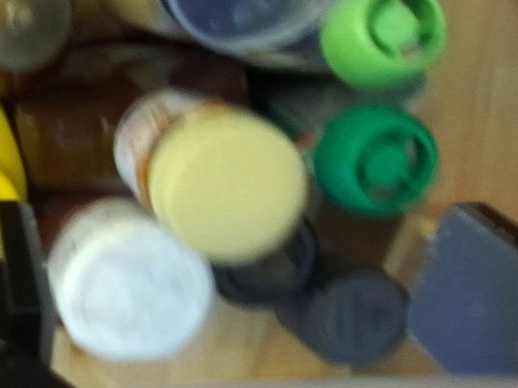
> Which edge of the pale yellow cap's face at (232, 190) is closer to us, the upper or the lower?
Upper.
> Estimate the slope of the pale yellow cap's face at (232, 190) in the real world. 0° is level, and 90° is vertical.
6 degrees.
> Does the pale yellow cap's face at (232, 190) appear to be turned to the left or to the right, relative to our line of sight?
Right.
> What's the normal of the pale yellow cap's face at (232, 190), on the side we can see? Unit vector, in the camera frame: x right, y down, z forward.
(0.32, 0.32, -0.89)
